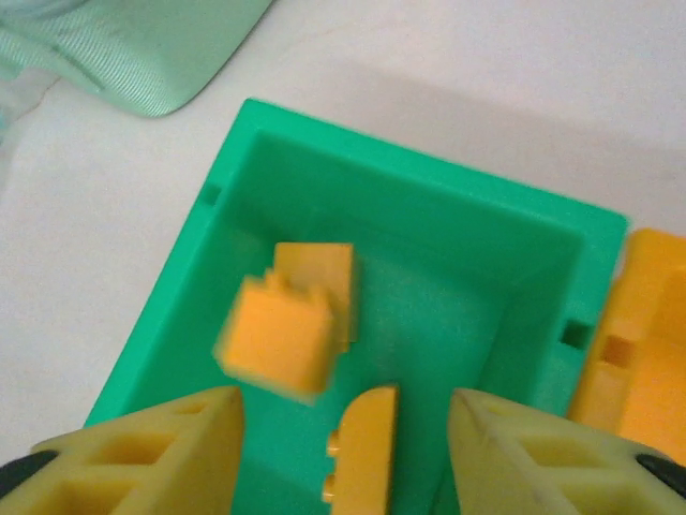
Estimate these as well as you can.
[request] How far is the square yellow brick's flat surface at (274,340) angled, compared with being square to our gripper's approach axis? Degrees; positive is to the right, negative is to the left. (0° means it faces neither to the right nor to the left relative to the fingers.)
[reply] -8
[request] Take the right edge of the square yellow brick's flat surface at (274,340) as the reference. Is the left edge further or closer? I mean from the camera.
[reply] further
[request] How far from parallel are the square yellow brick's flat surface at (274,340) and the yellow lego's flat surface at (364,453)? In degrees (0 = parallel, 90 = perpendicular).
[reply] 7 degrees
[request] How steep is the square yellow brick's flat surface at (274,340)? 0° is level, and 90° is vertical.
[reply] 6 degrees
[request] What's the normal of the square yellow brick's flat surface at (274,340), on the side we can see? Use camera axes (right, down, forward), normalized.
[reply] x=-0.12, y=-0.14, z=-0.98
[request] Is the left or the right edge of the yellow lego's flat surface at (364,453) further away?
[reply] left
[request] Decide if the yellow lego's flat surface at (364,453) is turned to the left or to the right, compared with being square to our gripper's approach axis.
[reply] left
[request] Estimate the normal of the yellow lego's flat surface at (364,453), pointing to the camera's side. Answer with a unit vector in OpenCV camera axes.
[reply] x=-0.22, y=-0.20, z=-0.95
